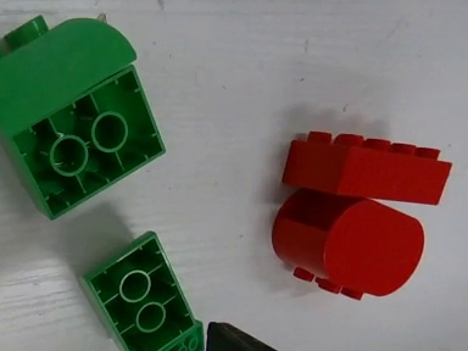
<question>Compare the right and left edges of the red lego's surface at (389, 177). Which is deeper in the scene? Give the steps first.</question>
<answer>Normal (right, down, forward): [0.60, 0.14, -0.78]
Result: Right</answer>
